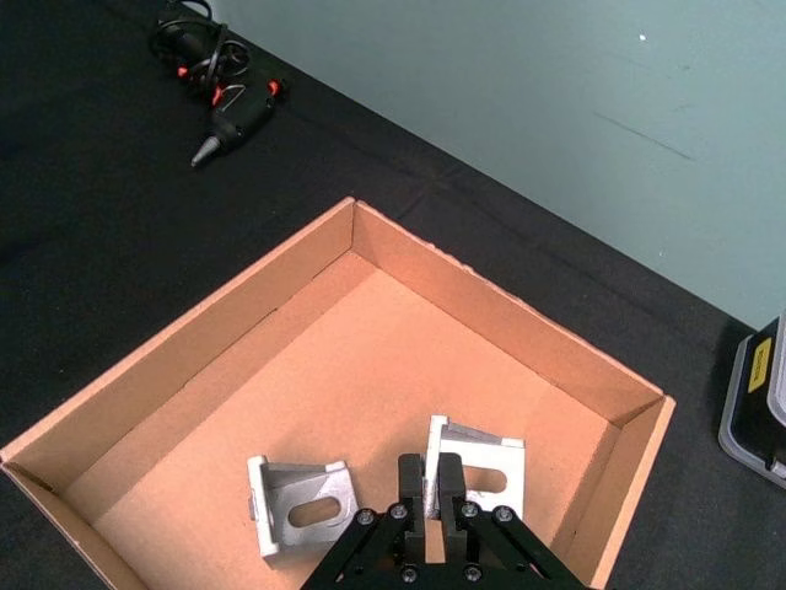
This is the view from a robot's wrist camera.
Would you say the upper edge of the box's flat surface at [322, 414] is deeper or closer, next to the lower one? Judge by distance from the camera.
Deeper
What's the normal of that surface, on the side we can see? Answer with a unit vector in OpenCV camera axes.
(0.13, -0.61, -0.78)
